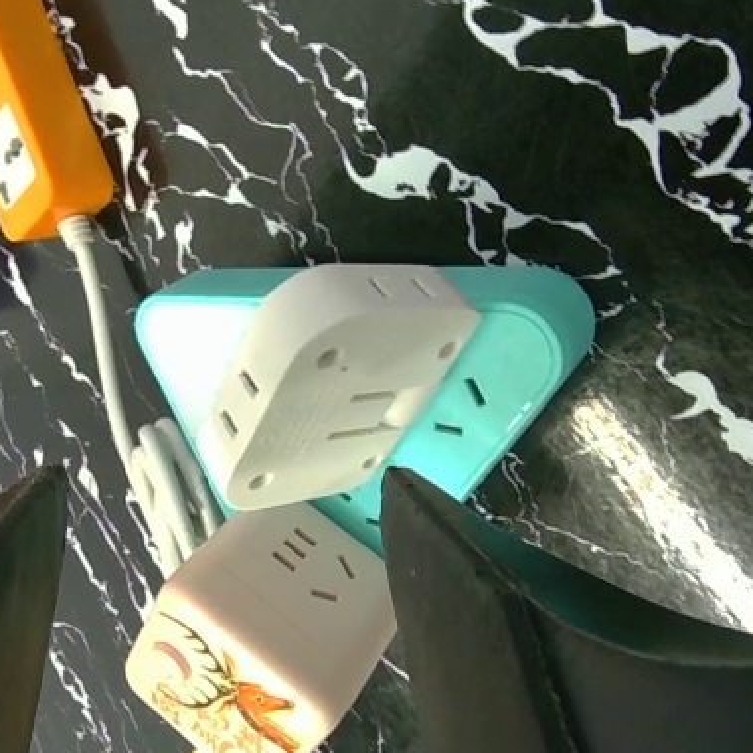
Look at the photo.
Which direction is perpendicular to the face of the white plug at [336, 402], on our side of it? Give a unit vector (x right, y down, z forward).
[0.54, 0.69, -0.49]
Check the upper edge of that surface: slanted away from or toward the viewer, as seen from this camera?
toward
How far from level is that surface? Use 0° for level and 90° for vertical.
76 deg
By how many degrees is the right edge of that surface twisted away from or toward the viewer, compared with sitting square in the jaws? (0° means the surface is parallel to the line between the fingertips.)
away by 26 deg
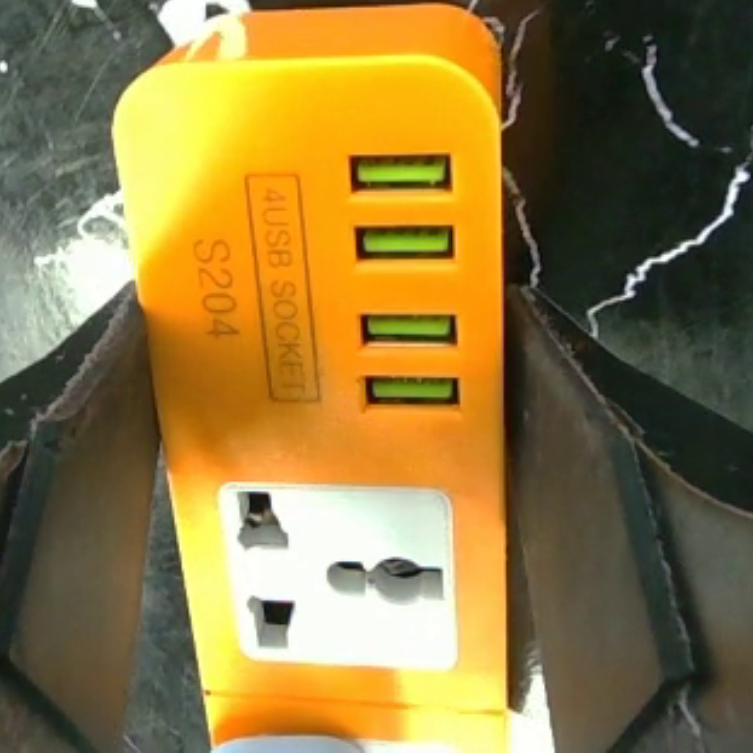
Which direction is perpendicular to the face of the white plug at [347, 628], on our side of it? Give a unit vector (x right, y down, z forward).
[-0.10, 0.53, -0.84]
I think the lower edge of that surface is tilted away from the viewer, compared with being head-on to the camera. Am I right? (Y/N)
Y
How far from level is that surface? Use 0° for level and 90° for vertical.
10 deg
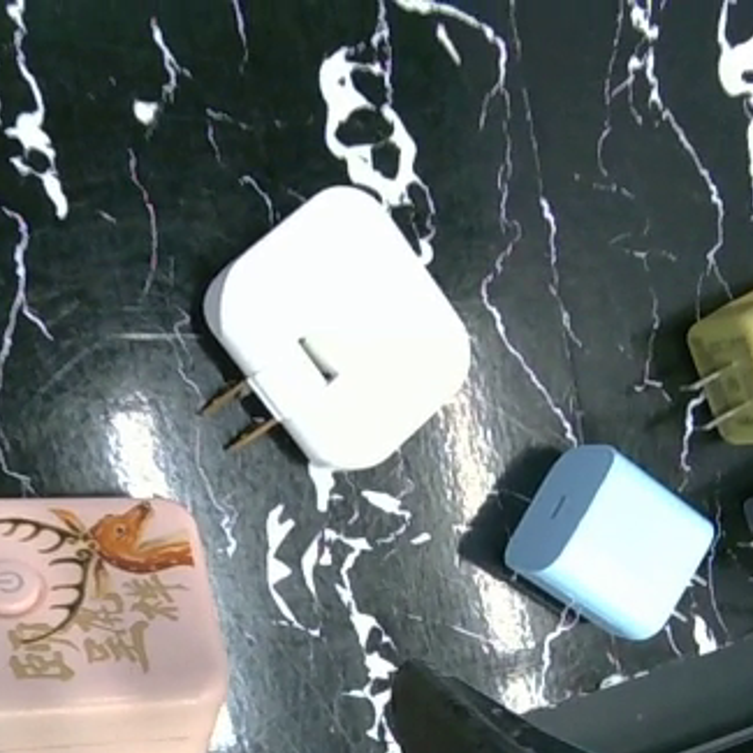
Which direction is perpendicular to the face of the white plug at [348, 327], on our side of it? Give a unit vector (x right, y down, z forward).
[0.41, -0.08, -0.91]
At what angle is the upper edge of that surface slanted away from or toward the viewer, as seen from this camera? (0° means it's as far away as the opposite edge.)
away by 8 deg
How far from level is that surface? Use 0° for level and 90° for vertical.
0 deg
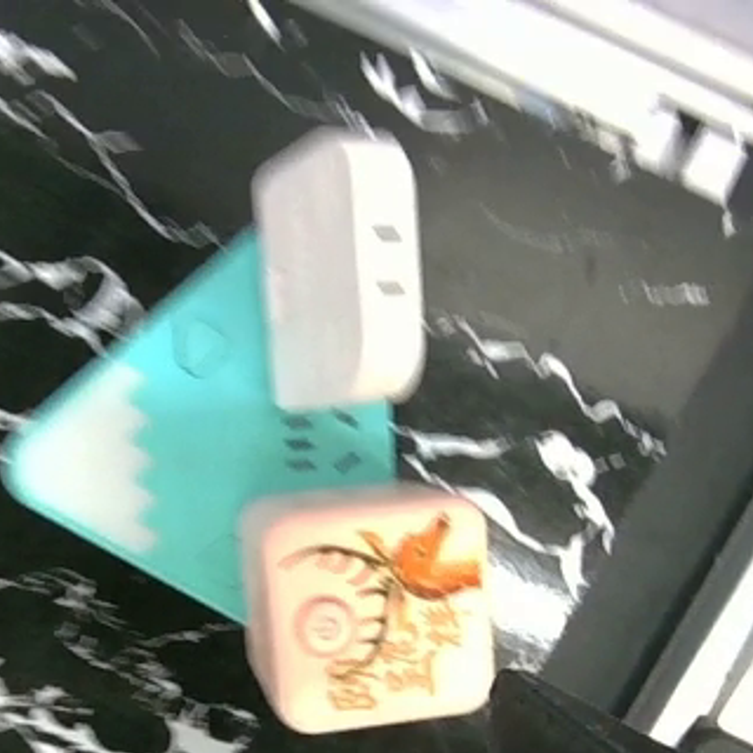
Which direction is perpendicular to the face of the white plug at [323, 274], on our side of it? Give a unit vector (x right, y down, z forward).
[-0.85, 0.04, -0.53]
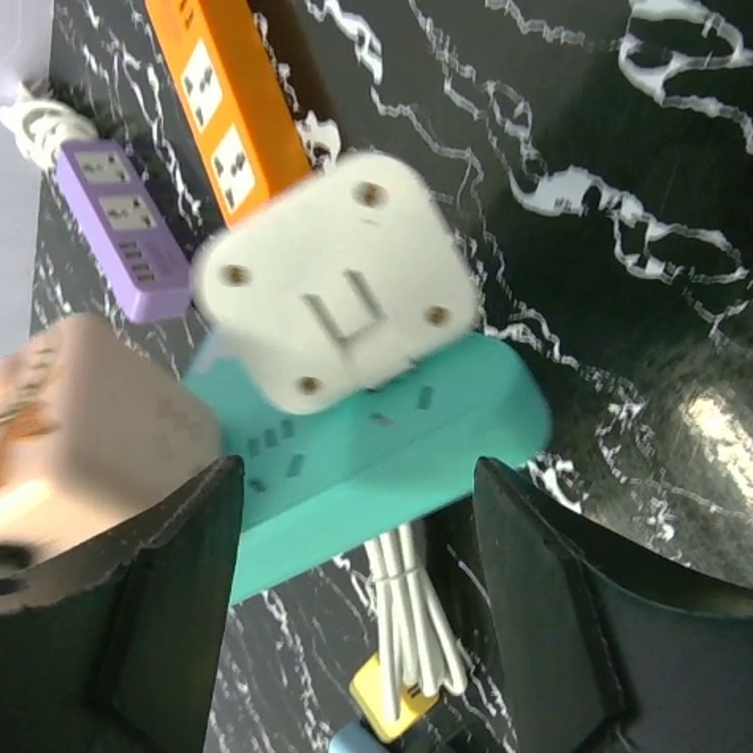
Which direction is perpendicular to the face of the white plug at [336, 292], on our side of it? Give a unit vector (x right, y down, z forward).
[-0.02, 0.40, -0.92]
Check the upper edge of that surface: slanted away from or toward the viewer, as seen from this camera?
toward
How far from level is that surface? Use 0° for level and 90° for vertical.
46 deg
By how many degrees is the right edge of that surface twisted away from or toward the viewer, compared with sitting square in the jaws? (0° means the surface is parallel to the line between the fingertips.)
toward by 2 deg
